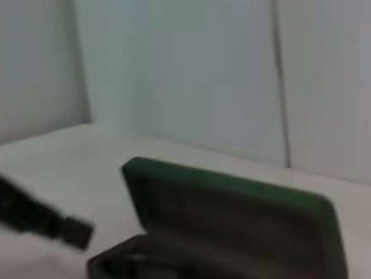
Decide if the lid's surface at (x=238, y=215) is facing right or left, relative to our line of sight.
Left

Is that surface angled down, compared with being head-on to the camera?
Yes

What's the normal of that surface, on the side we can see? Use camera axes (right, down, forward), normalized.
(-0.56, 0.51, -0.65)

